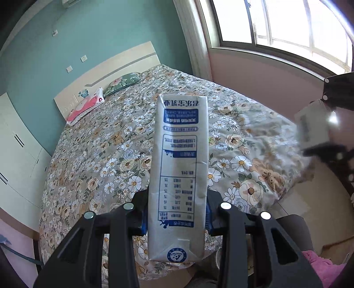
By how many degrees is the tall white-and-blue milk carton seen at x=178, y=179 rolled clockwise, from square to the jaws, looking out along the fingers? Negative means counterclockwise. 2
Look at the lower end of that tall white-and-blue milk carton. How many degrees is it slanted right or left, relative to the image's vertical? Left by 2 deg
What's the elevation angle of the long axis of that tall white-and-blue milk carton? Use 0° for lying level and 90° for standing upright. 25 deg
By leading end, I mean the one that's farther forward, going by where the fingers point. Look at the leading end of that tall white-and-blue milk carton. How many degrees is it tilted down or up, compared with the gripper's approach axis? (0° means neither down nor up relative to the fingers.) Up by 59 deg
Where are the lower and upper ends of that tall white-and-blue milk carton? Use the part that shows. x=175, y=262 and x=181, y=94
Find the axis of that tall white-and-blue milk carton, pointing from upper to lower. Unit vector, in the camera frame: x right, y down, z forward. x=-0.03, y=0.96, z=-0.29
